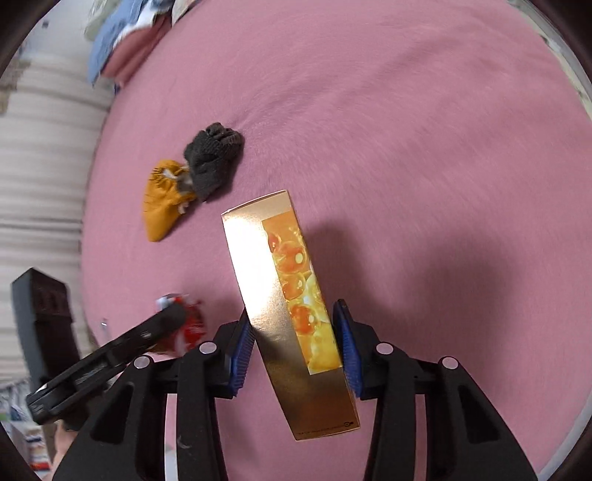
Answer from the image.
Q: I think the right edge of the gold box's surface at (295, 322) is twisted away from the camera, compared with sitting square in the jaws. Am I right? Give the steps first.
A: Normal (right, down, forward): x=-0.17, y=-0.20, z=-0.97
Line between the fingertips: x=1.00, y=0.00, z=0.01
Result: No
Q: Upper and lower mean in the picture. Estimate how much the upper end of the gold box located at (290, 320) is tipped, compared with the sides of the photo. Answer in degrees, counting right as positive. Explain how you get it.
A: Ends: upper (255, 198); lower (330, 438)
Result: -17
